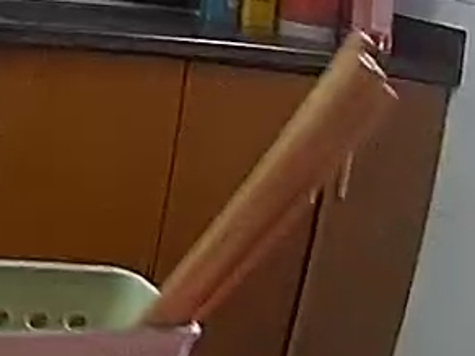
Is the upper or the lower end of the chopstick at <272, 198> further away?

the lower end

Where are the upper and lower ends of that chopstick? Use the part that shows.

<383, 58> and <152, 333>

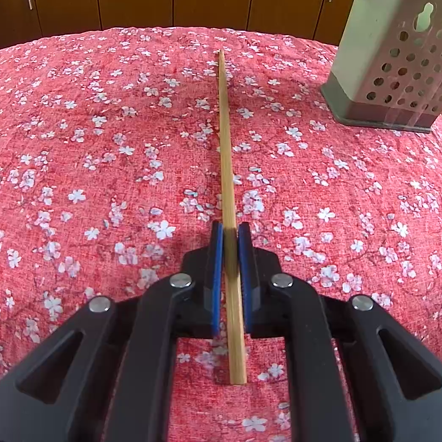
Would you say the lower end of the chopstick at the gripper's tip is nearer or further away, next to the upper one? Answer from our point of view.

nearer

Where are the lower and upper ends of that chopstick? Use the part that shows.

<238, 384> and <220, 48>

